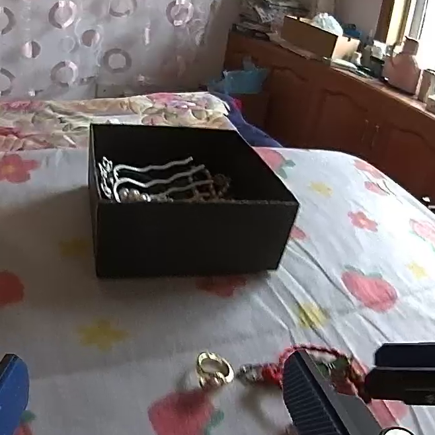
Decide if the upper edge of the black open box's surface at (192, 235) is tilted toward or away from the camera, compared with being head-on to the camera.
toward the camera
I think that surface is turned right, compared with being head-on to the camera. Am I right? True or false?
true
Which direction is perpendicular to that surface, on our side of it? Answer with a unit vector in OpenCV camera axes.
x=0.29, y=0.56, z=-0.78
